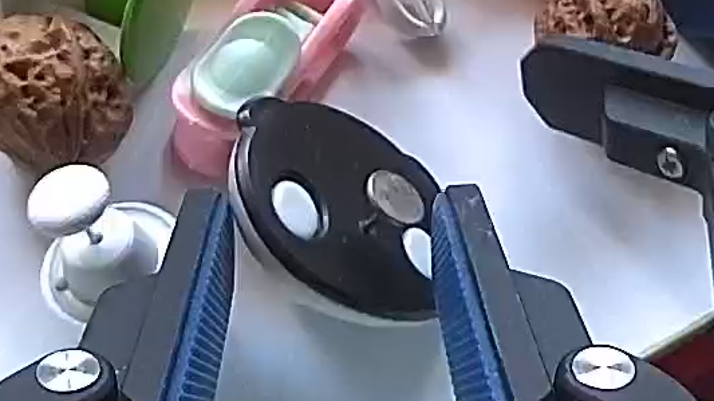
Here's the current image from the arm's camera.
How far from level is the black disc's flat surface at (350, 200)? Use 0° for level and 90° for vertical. 21 degrees
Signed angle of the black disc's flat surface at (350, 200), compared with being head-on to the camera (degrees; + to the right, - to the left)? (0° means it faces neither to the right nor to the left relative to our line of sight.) 33
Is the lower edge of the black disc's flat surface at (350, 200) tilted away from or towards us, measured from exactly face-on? towards
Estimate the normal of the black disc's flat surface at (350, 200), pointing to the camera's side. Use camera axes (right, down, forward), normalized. x=0.49, y=-0.45, z=-0.74
